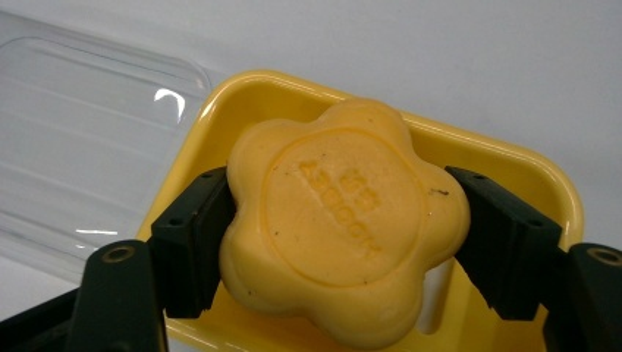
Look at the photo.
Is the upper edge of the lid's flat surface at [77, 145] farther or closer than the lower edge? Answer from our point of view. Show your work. Normal (right, down, forward): (-0.03, -0.28, -0.96)
Result: farther
